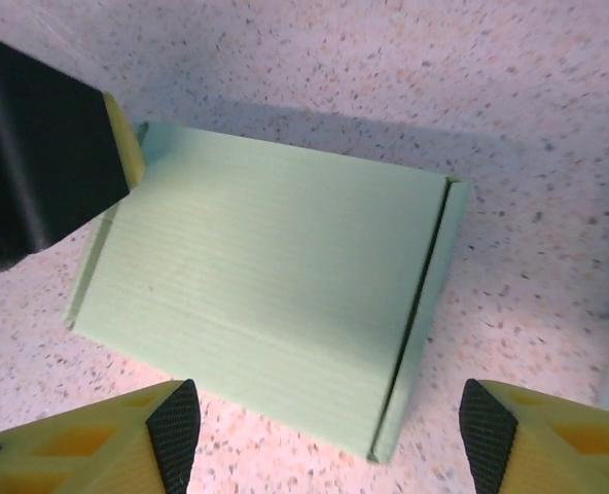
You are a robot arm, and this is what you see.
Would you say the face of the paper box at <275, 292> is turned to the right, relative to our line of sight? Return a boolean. False
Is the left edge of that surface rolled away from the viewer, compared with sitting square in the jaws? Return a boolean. True
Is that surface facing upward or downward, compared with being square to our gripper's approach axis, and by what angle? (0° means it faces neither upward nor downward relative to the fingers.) 38 deg up.
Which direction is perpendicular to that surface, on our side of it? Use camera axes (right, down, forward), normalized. [-0.32, -0.21, -0.93]
